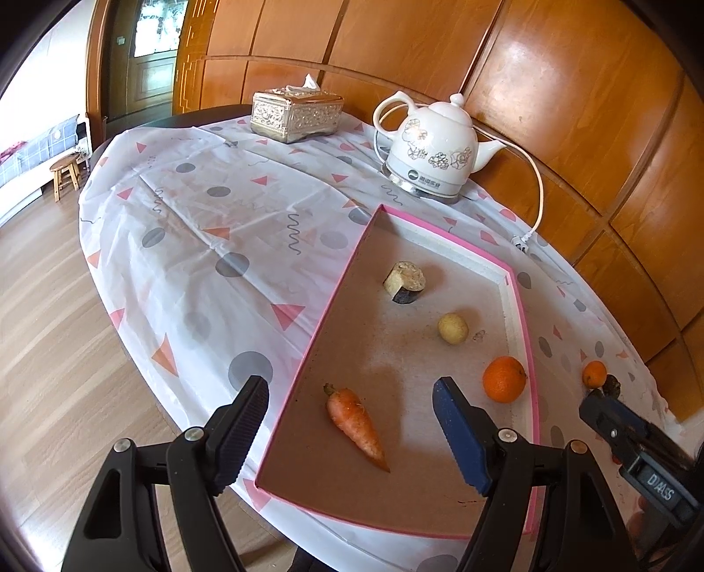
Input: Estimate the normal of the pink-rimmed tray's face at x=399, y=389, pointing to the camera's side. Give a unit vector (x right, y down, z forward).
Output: (0.27, -0.66, -0.70)
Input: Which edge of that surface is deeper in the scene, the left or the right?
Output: right
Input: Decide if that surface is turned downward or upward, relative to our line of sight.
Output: up
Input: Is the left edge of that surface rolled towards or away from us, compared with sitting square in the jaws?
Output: towards
